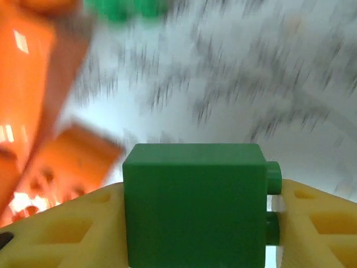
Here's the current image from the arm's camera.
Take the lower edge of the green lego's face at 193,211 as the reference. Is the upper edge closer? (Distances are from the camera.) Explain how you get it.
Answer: Normal (right, down, forward): x=-0.05, y=0.24, z=-0.97
Result: Yes
